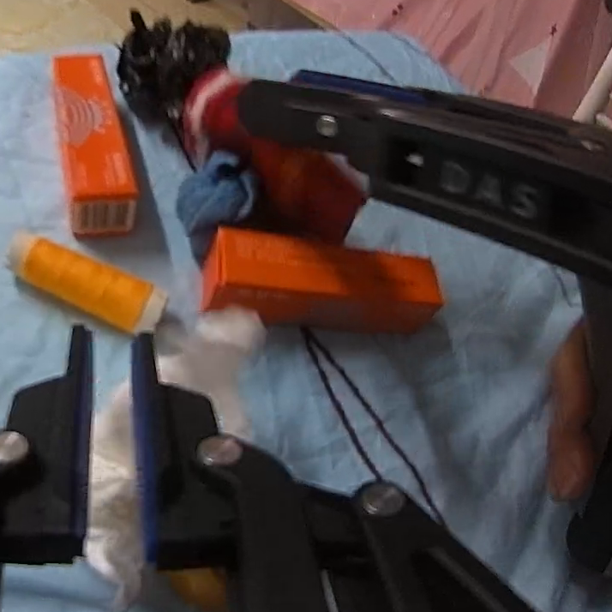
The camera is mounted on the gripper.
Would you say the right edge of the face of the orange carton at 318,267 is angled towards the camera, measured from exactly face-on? No.
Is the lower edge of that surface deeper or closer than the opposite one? Closer.
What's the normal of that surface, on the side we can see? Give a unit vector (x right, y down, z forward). (0.39, -0.46, -0.80)
